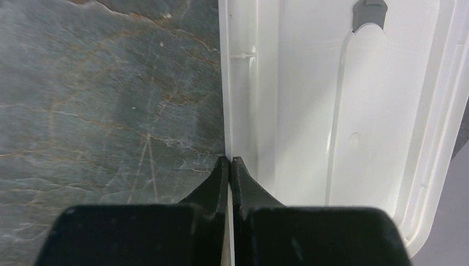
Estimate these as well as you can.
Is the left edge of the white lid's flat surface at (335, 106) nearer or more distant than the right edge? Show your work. Normal (right, down, forward): [0.33, 0.28, -0.90]
Result: nearer
